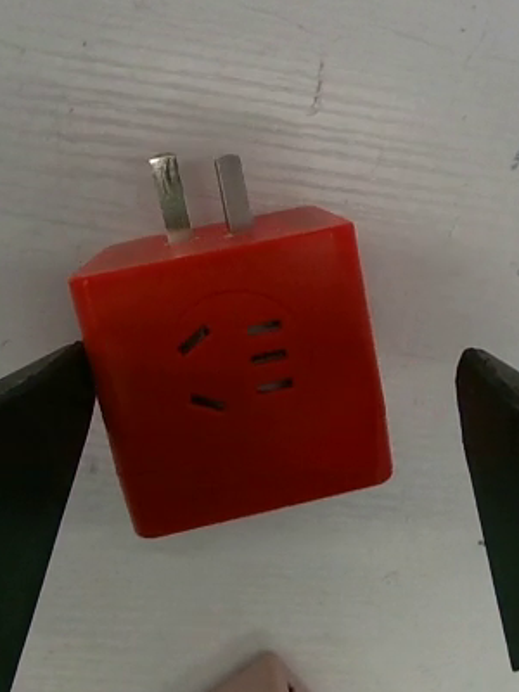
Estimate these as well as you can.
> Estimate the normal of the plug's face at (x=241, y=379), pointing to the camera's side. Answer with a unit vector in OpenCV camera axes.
x=0.07, y=0.26, z=-0.96
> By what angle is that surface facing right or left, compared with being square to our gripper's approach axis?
10 degrees right
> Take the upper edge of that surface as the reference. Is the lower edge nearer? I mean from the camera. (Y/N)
N
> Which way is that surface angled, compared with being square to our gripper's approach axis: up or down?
Up
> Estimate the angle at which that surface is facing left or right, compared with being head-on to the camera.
3 degrees right
